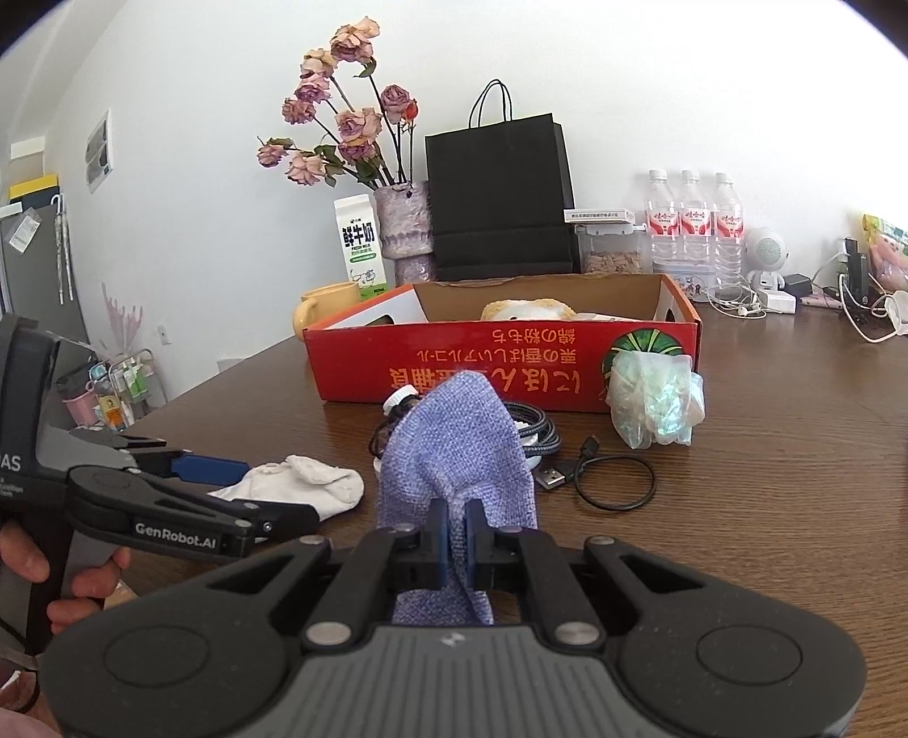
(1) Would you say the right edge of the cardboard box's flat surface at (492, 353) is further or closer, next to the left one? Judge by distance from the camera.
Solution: Closer.
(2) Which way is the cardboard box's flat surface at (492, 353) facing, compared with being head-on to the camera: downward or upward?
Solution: Downward.
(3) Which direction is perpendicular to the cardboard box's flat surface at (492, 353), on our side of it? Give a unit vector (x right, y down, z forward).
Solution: [-0.35, 0.40, -0.84]
